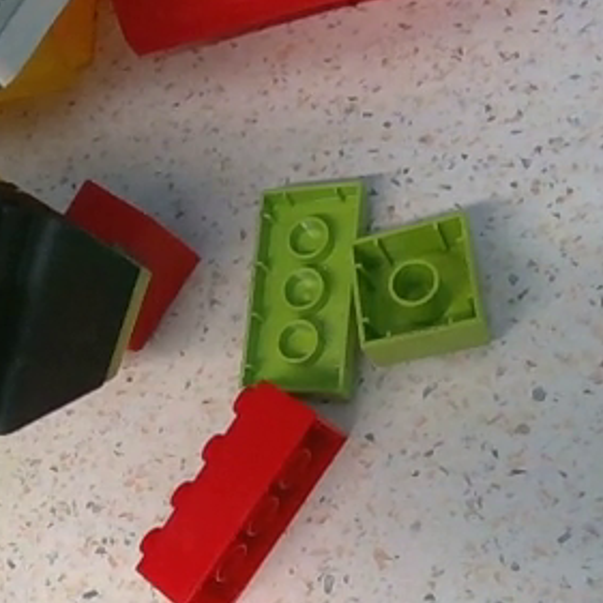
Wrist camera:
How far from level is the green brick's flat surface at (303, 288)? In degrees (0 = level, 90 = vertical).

3 deg.

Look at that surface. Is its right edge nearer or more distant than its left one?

Nearer.

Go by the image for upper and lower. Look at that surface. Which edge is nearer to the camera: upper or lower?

The lower edge.

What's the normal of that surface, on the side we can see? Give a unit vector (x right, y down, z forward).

[-0.37, -0.33, -0.87]

